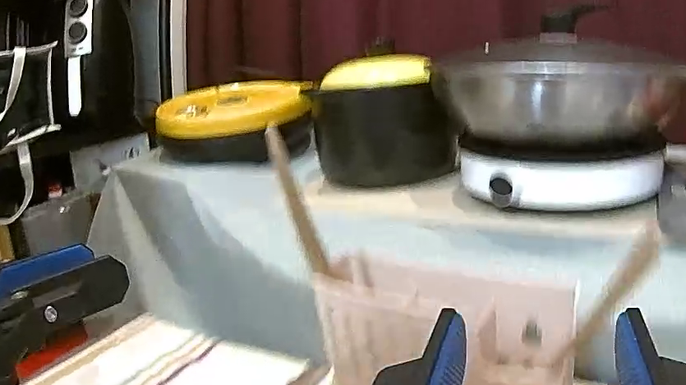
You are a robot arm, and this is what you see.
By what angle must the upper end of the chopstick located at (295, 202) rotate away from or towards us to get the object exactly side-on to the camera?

Turn it 10 deg away from us

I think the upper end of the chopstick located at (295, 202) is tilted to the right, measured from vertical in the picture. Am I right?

No

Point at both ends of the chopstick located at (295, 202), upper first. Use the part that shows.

(269, 125) and (324, 278)

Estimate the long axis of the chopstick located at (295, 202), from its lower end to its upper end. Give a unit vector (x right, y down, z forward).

[-0.33, -0.93, -0.18]

